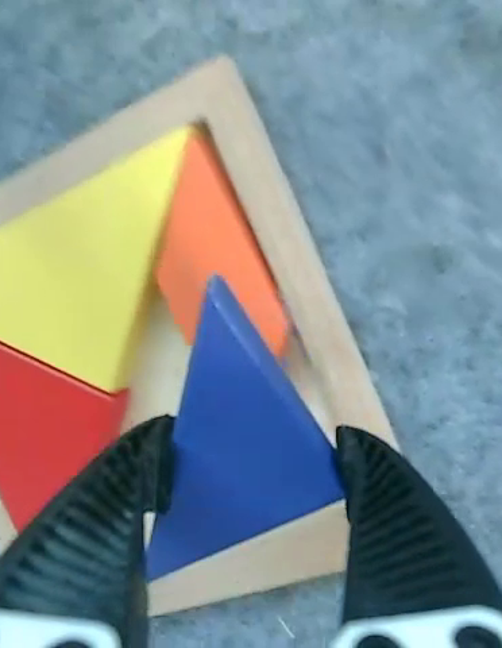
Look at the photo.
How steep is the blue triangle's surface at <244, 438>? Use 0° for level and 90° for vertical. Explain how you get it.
Normal (right, down, forward): (-0.24, 0.31, -0.92)
Up: (-0.30, 0.20, -0.93)
Result: 7°
